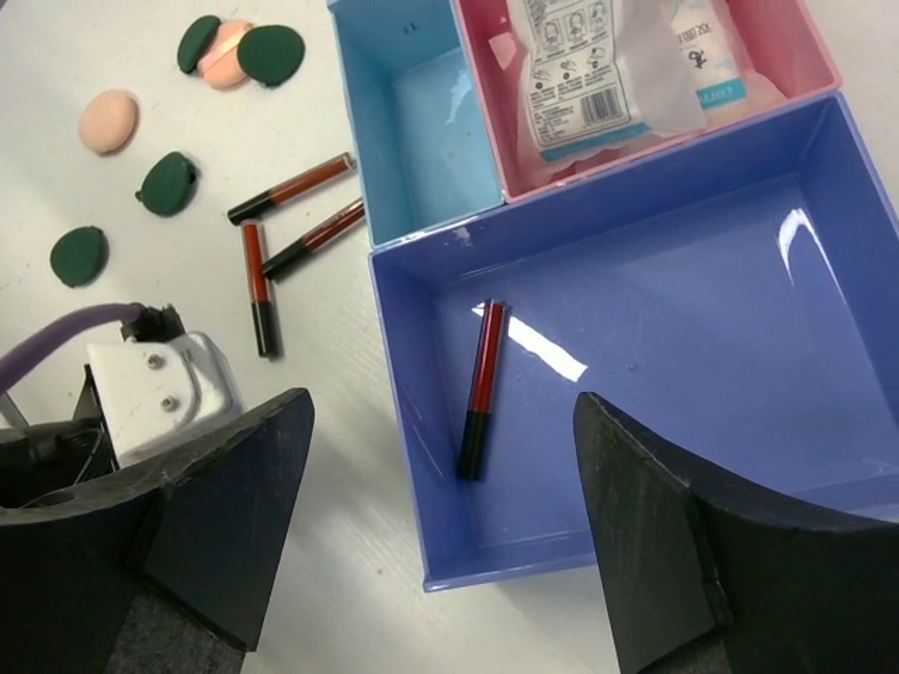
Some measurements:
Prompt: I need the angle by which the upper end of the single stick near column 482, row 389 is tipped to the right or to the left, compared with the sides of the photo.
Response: 9 degrees right

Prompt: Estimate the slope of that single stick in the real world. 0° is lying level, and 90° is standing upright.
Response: 3 degrees

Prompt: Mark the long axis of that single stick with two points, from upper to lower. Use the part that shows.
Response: column 496, row 301 and column 467, row 480

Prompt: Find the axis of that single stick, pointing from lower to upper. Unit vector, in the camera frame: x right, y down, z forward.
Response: (0.17, -0.97, 0.17)

